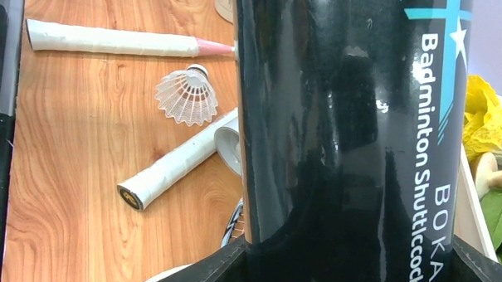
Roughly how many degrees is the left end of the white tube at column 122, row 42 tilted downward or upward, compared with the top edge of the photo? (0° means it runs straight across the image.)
up by 4°
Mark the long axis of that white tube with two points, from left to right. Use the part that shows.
column 28, row 35 and column 198, row 47
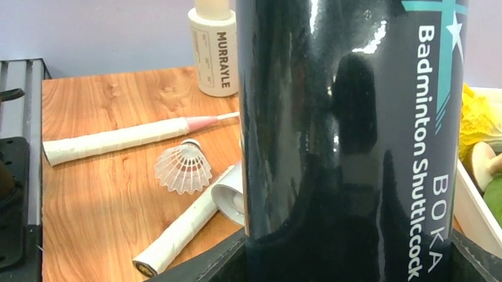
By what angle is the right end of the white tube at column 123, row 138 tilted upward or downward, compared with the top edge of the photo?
up by 12°
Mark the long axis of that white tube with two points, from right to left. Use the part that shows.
column 188, row 124 and column 46, row 155
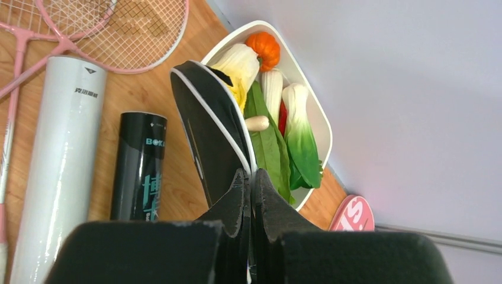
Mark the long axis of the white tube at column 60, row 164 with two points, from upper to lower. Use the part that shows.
column 82, row 59 and column 35, row 283
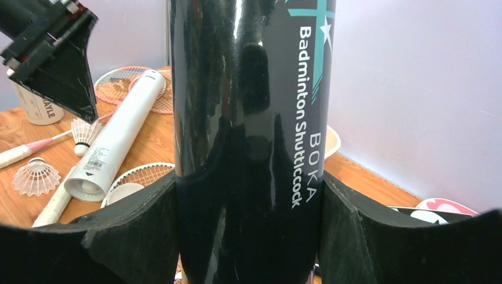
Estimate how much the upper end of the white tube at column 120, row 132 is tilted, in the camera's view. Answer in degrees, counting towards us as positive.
-47
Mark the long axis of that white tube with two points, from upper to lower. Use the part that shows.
column 158, row 72 and column 78, row 199
